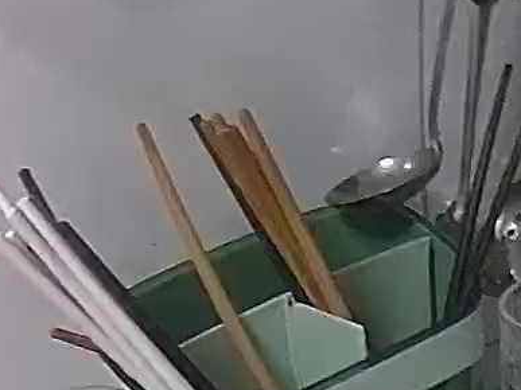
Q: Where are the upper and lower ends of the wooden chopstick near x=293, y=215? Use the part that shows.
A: x=242, y=109 and x=345, y=322
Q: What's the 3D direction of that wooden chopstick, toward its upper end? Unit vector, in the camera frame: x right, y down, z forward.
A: (-0.44, -0.83, -0.34)
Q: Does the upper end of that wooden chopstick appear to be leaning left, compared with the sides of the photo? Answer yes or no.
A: yes
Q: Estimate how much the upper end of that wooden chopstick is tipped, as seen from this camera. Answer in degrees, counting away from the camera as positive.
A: -22
